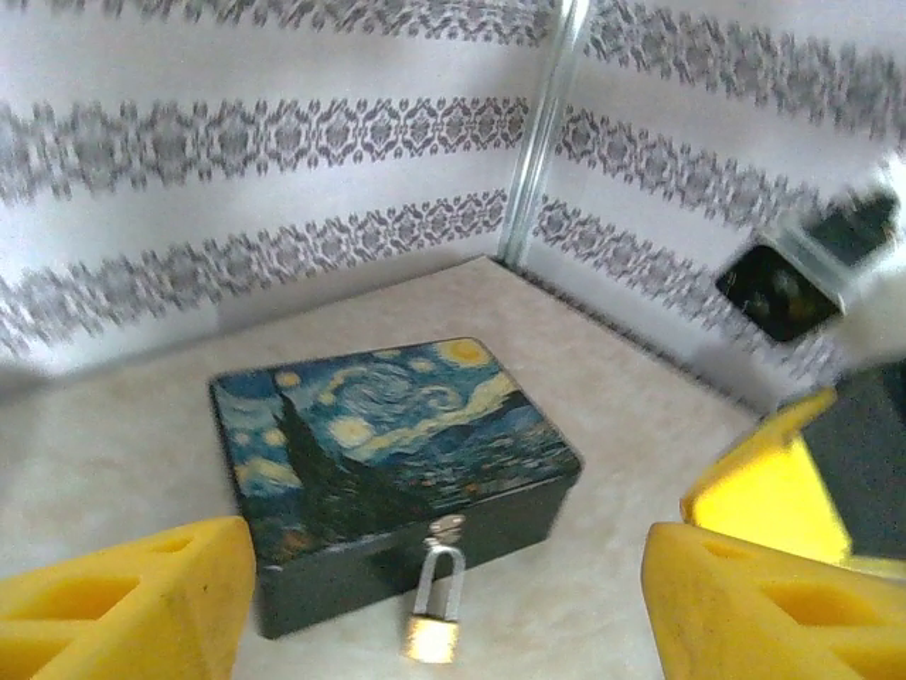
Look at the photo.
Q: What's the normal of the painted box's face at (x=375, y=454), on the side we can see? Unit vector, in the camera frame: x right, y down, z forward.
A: x=0.18, y=-0.81, z=-0.56
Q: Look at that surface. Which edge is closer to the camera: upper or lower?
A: Lower.
